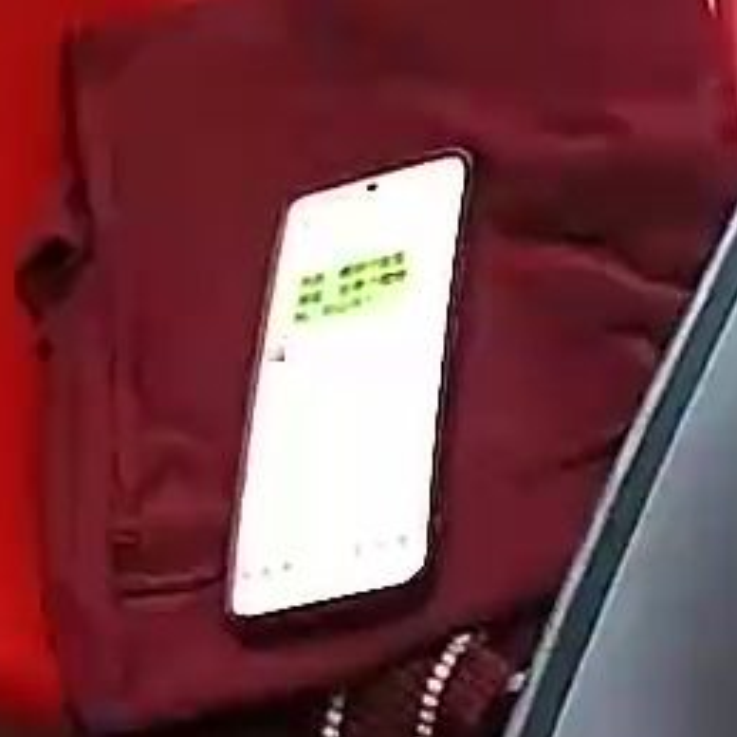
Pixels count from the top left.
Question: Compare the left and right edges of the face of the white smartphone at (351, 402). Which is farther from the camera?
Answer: The left edge.

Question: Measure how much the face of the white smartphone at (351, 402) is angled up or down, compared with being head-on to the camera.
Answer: 31 degrees up.

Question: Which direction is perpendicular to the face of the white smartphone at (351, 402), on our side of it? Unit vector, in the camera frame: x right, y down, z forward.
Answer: x=-0.40, y=-0.49, z=-0.78

